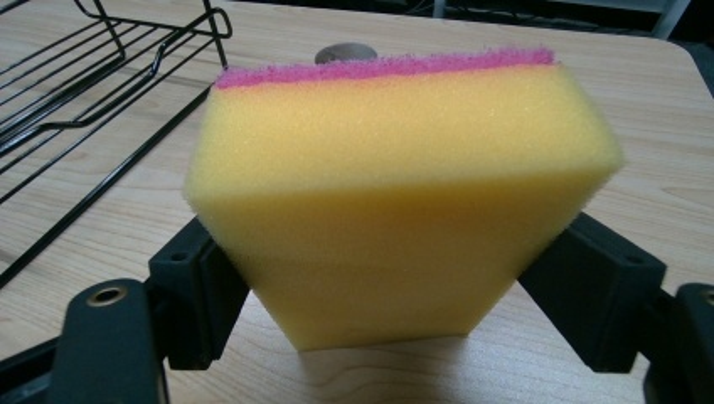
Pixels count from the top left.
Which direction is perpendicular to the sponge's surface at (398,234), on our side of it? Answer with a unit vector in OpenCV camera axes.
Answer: (0.07, 0.82, -0.57)
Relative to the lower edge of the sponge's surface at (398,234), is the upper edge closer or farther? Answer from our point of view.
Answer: closer
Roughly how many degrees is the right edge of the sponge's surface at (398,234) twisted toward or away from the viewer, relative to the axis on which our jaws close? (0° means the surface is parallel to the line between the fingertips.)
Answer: away by 4°
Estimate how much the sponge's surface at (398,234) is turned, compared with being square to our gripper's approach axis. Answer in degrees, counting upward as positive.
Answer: -37
